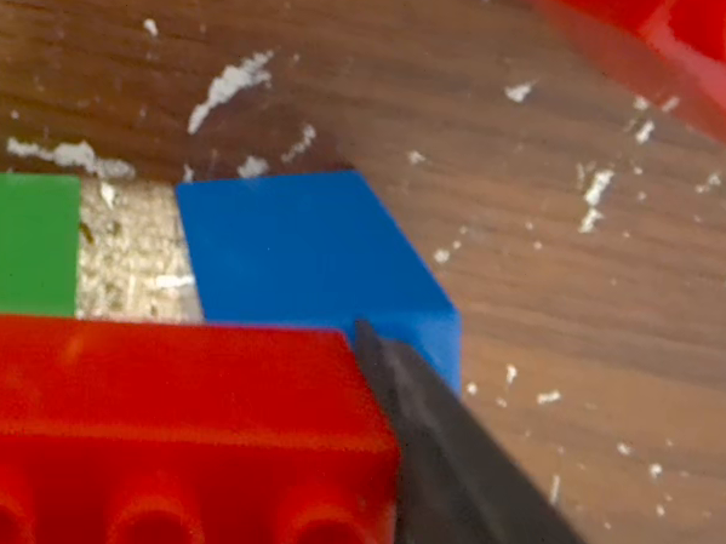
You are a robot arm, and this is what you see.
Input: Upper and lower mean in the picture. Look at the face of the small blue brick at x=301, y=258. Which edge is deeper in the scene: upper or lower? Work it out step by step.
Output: Normal (right, down, forward): [0.06, -0.86, -0.51]
Result: The upper edge.
